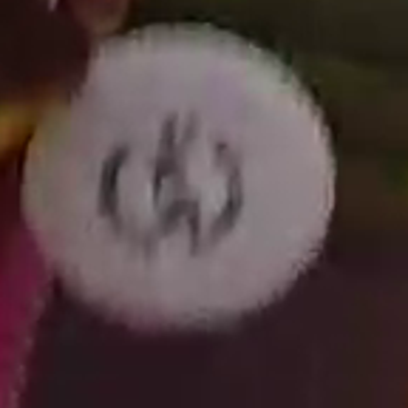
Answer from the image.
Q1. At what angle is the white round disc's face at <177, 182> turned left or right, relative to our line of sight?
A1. left by 7 deg

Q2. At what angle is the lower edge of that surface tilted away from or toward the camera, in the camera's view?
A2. toward the camera by 4 deg

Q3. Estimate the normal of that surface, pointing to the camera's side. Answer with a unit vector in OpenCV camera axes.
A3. x=-0.11, y=-0.06, z=-0.99

